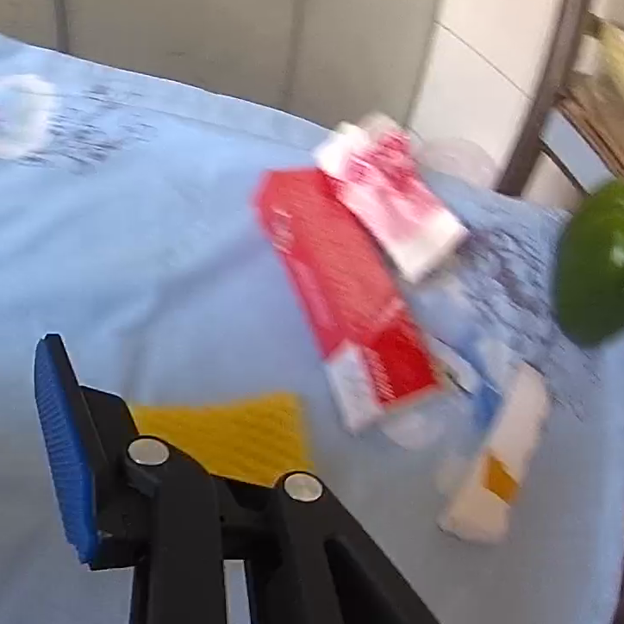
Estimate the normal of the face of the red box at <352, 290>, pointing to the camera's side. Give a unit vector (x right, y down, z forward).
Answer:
[0.37, -0.55, -0.74]
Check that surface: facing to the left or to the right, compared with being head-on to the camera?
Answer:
Right
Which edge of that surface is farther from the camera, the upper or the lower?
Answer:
Upper
